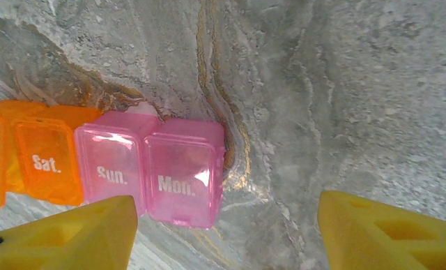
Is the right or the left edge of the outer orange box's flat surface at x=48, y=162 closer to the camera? the right edge
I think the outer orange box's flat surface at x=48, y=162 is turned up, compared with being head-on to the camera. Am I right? no
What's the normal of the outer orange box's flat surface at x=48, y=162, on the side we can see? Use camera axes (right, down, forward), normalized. x=-0.16, y=0.40, z=-0.90
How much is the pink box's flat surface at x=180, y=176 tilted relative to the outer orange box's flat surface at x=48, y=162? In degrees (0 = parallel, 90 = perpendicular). 4°
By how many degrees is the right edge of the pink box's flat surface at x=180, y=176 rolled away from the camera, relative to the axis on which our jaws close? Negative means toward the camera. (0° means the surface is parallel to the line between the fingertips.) -9
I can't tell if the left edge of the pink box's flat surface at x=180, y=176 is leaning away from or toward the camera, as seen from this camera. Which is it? away from the camera
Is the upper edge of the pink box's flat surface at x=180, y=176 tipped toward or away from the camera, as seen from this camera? toward the camera
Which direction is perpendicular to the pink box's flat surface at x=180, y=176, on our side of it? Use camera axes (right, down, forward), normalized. x=-0.16, y=0.33, z=-0.93
